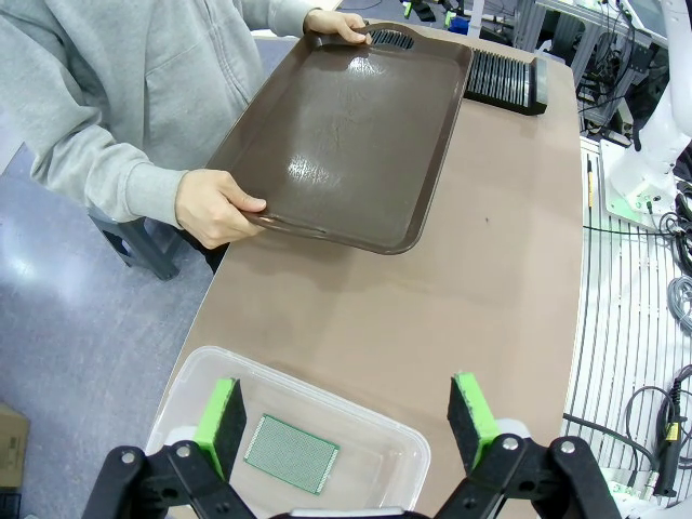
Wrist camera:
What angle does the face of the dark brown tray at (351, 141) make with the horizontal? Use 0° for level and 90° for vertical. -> 6 degrees
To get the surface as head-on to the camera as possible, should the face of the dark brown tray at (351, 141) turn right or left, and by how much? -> Turn it right by 11 degrees
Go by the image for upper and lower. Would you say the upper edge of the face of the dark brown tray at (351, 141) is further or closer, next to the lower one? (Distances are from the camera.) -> Further
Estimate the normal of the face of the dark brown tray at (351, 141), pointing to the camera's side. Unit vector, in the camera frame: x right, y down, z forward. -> (-0.16, -0.41, -0.90)
